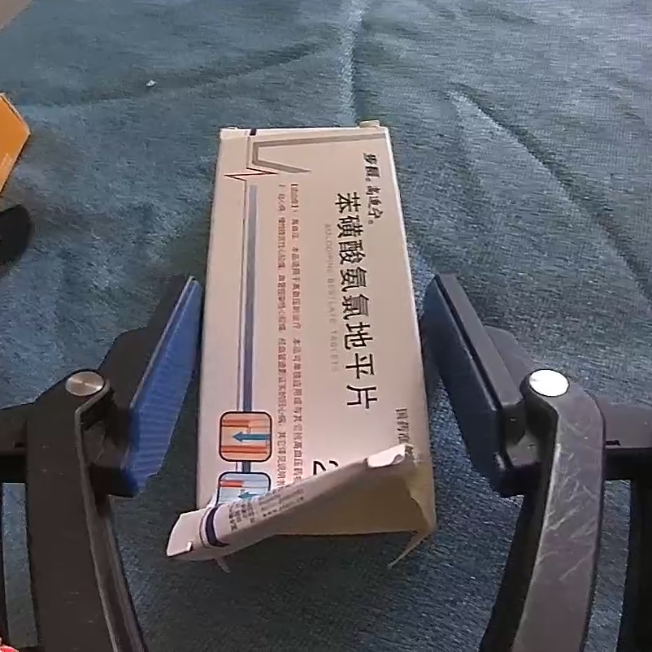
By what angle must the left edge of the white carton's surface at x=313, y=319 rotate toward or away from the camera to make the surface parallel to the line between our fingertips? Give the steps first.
Normal (right, down, forward): (-0.06, -0.34, -0.94)
Line between the fingertips: (1.00, 0.00, 0.03)
Result: Turn it toward the camera by 5°.
